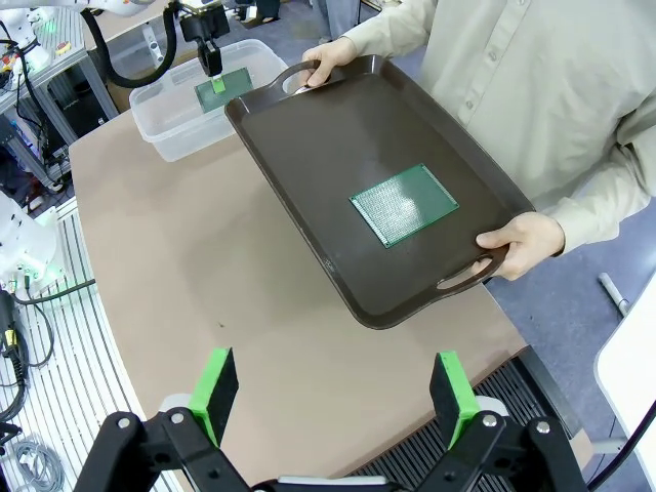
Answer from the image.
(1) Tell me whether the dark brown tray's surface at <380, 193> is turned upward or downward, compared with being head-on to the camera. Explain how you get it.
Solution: Normal (right, down, forward): x=0.04, y=-0.45, z=-0.89
Result: up
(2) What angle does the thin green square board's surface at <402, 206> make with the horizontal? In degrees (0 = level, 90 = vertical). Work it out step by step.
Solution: Normal (right, down, forward): x=0.03, y=-0.46, z=-0.89
Up: x=0.00, y=-0.44, z=-0.90
Result: 2 deg
